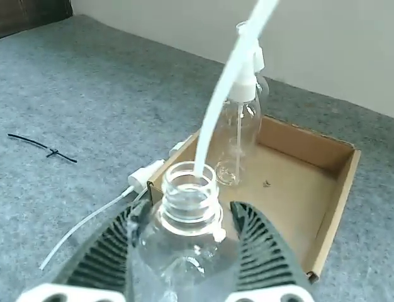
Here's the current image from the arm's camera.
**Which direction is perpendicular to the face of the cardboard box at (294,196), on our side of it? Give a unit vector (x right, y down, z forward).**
(0.00, -0.72, -0.69)

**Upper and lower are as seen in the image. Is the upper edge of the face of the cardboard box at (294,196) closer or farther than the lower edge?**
Farther.

